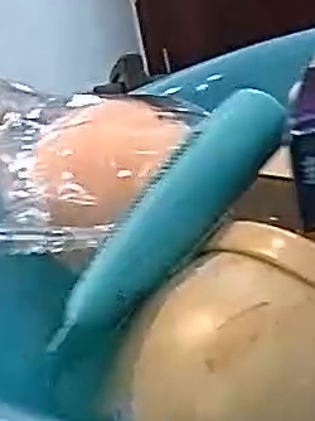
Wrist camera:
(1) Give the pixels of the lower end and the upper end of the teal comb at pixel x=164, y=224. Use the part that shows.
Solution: x=63, y=362 and x=279, y=98
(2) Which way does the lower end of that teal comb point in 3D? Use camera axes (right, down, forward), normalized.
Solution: x=-0.56, y=0.68, z=-0.47
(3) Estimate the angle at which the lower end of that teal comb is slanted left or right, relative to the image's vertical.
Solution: left by 39°
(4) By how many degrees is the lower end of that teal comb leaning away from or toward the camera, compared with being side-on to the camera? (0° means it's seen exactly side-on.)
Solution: toward by 29°
